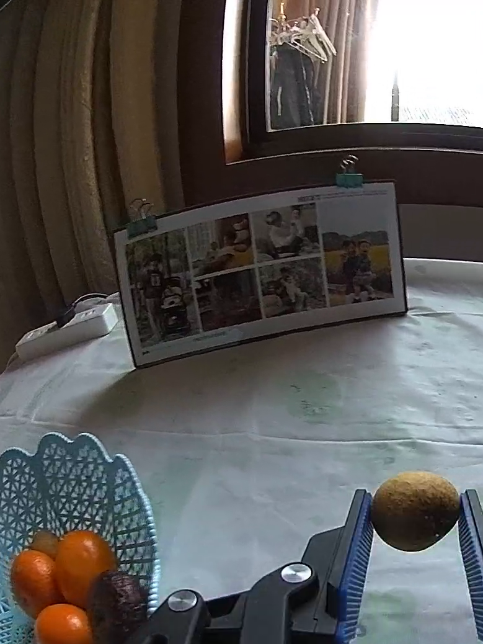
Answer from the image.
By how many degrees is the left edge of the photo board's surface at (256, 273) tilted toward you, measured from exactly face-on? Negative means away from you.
-3
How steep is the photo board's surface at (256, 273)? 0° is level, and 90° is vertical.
72 degrees.
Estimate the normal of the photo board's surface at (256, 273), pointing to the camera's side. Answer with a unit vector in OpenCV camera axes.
x=-0.08, y=0.12, z=-0.99
